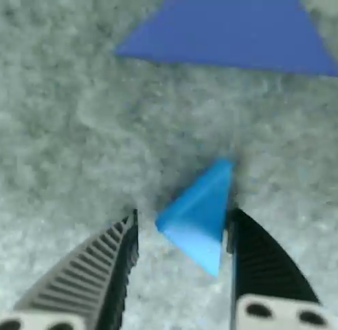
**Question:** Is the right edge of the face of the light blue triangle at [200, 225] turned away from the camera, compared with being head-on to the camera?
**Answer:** Yes.

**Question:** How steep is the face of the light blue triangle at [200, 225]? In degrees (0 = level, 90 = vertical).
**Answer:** 5 deg.

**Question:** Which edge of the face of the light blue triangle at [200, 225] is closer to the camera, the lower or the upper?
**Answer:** Upper.

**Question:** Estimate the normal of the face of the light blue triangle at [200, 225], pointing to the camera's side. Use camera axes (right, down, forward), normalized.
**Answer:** (0.14, 0.36, -0.92)

